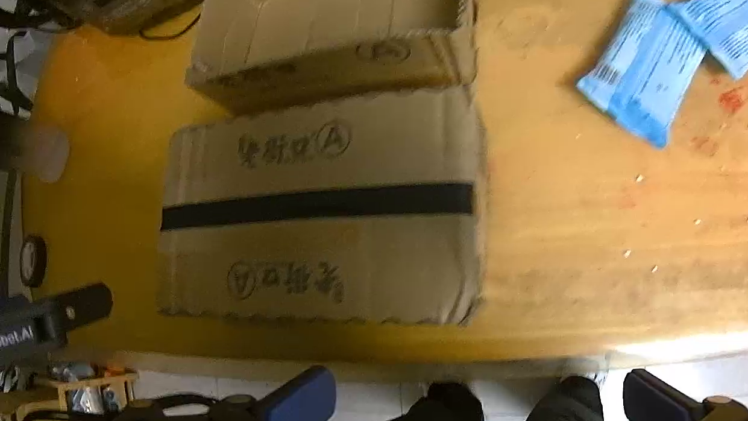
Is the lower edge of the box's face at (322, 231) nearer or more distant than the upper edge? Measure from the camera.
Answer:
Nearer.
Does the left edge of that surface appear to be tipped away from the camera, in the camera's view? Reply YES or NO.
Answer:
YES
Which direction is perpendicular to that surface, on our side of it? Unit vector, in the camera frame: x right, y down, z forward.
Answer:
x=-0.35, y=-0.18, z=-0.92
